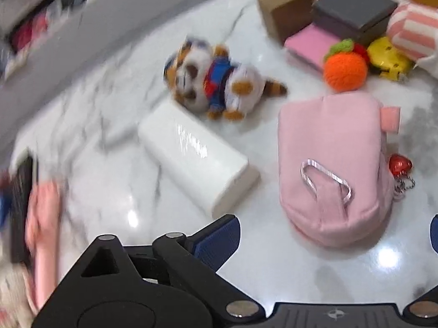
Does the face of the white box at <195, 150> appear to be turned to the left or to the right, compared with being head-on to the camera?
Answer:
left
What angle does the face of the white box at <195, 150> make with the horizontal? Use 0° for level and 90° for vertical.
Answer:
3 degrees
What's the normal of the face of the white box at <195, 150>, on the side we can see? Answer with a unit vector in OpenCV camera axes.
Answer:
x=-0.44, y=-0.45, z=-0.78
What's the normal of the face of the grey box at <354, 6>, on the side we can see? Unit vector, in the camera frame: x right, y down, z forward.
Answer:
x=-0.34, y=-0.43, z=-0.84
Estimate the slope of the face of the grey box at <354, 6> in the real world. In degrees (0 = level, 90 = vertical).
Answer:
6 degrees
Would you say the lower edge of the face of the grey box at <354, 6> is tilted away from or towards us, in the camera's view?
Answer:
towards
